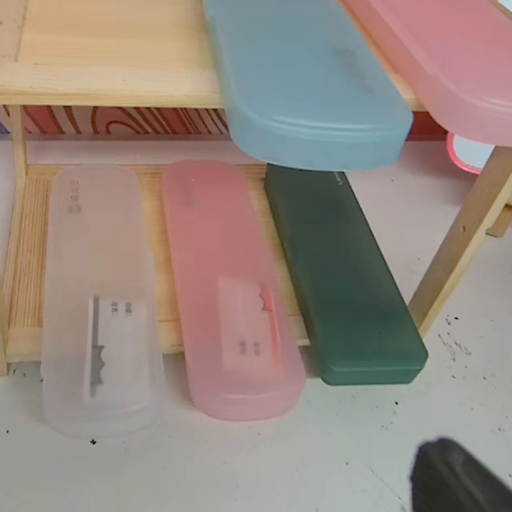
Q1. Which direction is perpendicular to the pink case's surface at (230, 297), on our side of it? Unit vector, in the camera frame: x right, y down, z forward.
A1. (0.15, -0.64, -0.75)

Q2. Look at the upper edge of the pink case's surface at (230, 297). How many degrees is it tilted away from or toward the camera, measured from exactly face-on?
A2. Away from the camera by 36°.

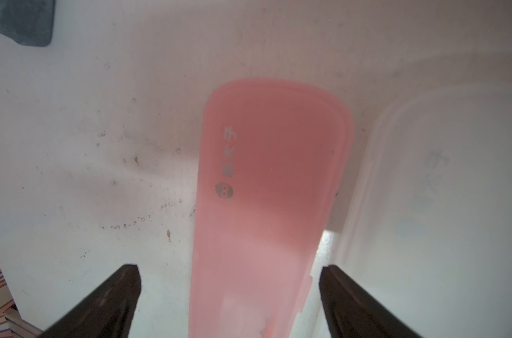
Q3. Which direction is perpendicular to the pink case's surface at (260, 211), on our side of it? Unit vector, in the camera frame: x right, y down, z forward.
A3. (-0.21, 0.29, -0.94)

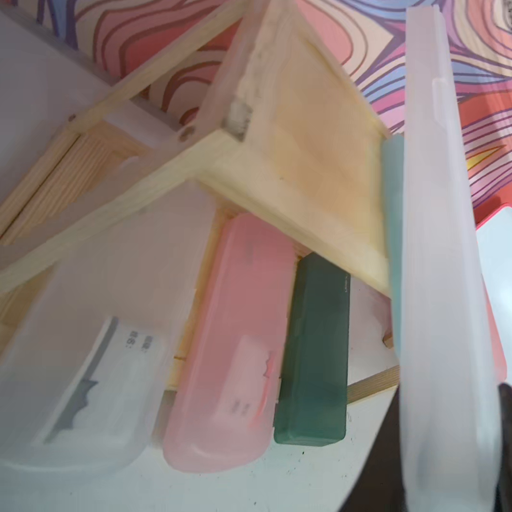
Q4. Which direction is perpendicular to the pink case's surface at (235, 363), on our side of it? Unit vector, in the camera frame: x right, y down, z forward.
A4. (0.58, -0.37, -0.72)

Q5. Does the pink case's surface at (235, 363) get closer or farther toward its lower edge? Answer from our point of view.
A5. Closer.

